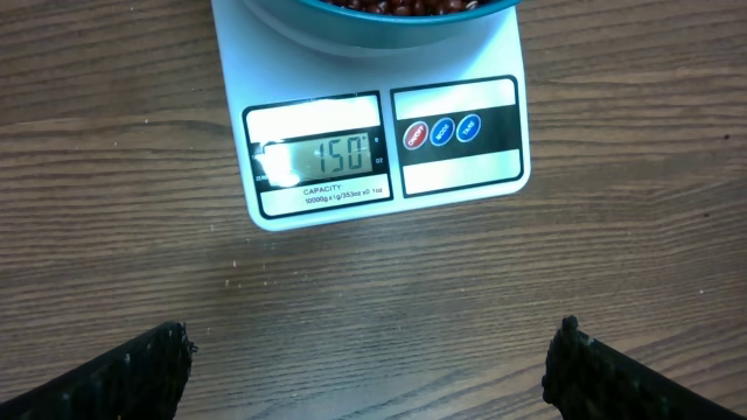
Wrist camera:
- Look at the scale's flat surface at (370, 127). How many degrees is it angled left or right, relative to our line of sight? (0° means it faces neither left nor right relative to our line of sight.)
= Right by 7 degrees
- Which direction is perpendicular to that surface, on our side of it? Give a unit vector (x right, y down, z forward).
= [0.13, 0.14, -0.98]
